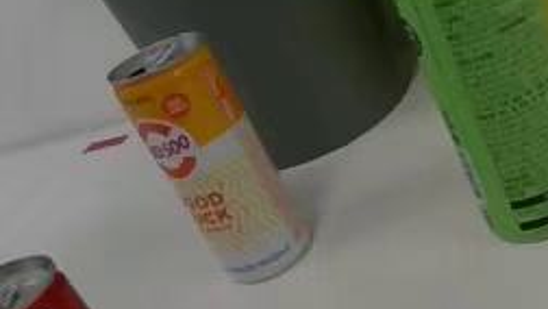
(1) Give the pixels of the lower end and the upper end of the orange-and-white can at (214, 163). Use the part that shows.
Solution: (276, 274) and (149, 46)
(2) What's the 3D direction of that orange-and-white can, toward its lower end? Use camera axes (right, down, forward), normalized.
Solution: (0.41, 0.84, 0.35)
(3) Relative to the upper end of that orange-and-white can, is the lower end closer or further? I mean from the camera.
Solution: further
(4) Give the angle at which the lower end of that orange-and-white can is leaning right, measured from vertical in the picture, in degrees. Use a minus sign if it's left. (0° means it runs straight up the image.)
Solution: 29
